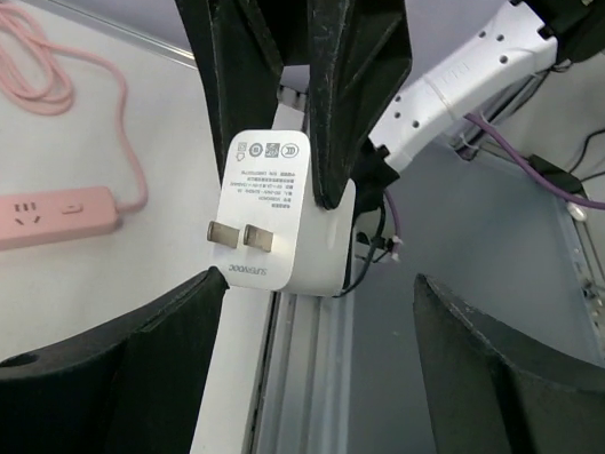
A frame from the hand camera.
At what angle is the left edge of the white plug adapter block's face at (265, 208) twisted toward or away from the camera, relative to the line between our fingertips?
17° away.
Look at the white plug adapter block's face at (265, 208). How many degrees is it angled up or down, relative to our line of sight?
15° up.
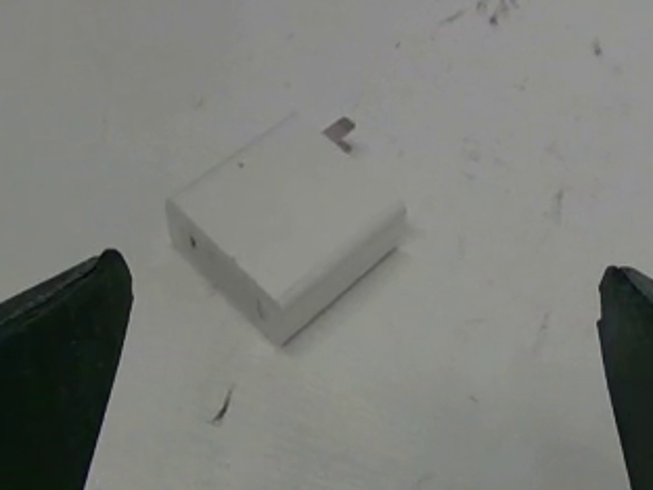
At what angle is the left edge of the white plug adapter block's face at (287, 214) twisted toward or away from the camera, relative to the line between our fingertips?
10° toward.
